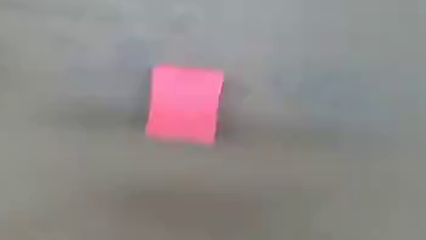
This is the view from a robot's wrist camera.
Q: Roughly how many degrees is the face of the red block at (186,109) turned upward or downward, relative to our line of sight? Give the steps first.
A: Normal (right, down, forward): (0.09, 0.15, -0.98)
Result: downward by 7°
